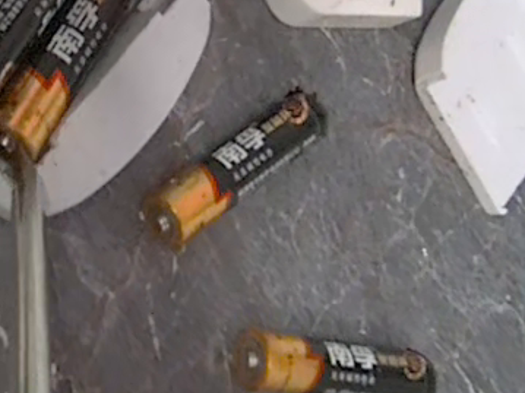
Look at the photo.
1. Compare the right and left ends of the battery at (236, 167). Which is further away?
the right end
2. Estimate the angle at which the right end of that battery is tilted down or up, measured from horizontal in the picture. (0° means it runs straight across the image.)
37° up
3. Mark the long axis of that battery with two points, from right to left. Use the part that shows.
(319, 103) and (154, 229)
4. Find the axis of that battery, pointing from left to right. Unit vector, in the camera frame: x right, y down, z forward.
x=0.63, y=-0.48, z=0.61
